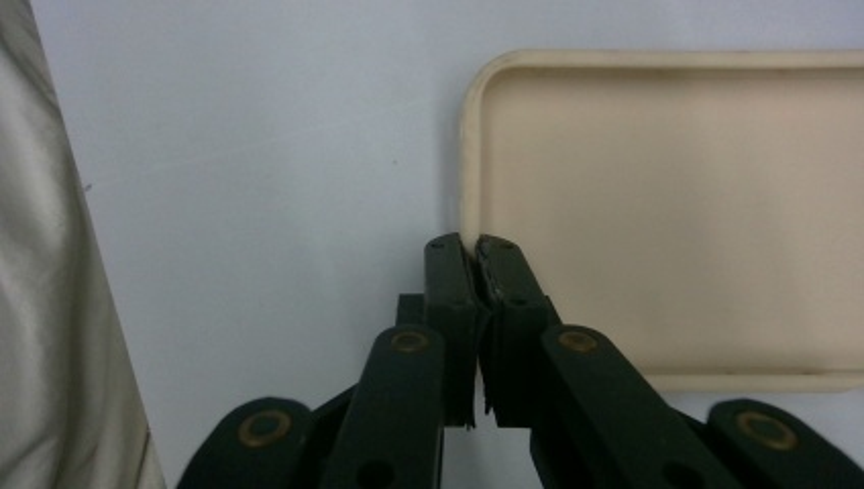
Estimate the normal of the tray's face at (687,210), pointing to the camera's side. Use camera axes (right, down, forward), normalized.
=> [-0.01, 0.03, -1.00]
